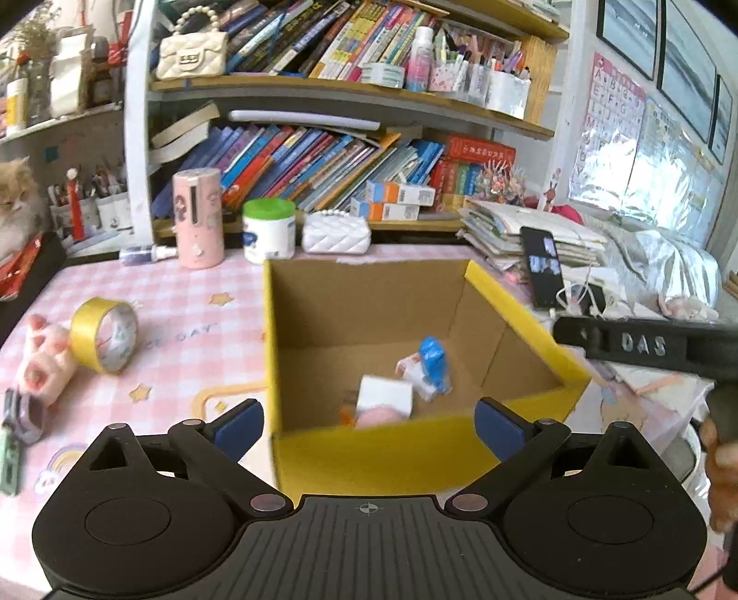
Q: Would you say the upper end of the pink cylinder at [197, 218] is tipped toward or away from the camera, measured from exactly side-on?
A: toward
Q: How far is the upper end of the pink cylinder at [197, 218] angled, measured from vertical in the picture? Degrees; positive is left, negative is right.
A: 2
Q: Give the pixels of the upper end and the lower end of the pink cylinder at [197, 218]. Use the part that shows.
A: [197, 168] and [200, 268]
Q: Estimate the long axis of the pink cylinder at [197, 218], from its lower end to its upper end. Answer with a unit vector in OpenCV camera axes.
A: (0.15, -0.87, -0.48)
